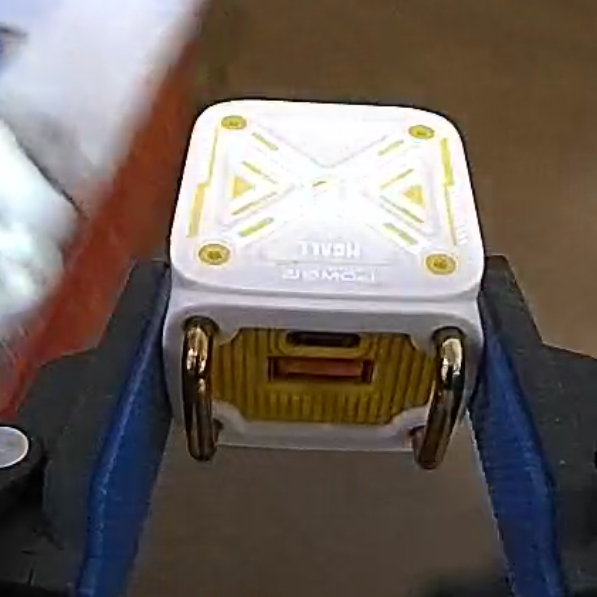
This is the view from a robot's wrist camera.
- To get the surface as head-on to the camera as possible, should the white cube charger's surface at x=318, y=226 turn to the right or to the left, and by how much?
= Turn it 2° left.
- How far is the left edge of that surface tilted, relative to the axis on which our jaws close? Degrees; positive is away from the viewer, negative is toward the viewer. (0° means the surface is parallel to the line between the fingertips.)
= -1
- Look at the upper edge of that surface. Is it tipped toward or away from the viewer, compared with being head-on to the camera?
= Away.
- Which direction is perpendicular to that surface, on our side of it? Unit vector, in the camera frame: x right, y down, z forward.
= (0.01, -0.64, -0.77)
